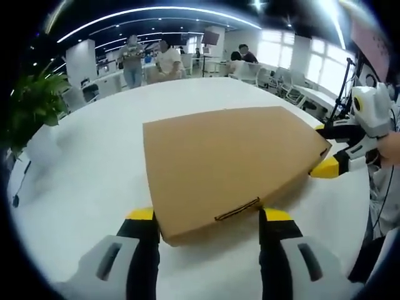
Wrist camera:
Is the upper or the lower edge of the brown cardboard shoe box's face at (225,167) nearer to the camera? The lower edge.
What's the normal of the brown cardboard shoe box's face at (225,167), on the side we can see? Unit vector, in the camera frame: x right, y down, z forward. [0.03, -0.73, -0.69]
